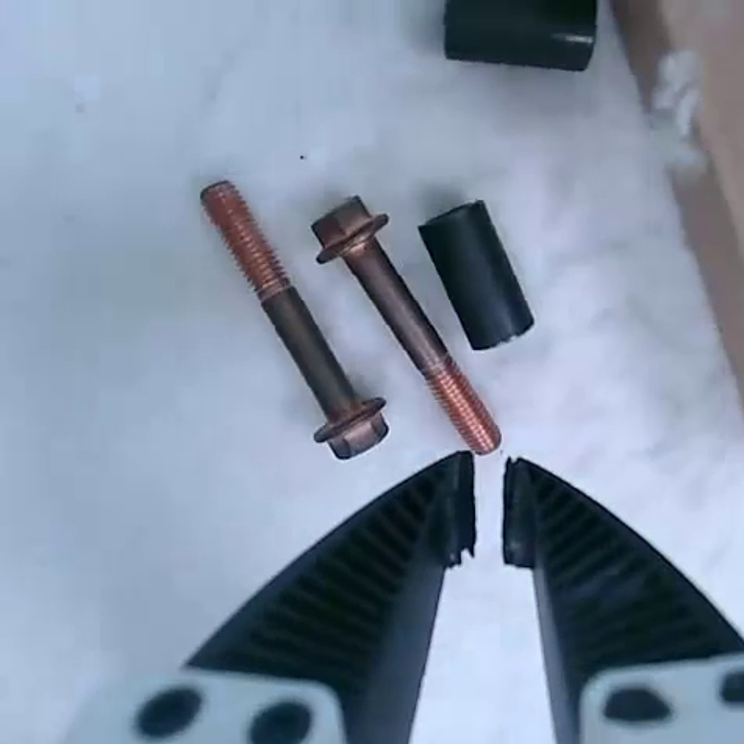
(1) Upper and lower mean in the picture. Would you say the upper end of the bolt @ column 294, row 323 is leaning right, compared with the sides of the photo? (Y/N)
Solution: N
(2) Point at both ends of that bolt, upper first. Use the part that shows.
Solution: column 212, row 185 and column 368, row 449
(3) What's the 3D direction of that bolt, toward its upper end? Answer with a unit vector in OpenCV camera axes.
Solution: x=-0.49, y=-0.87, z=0.00
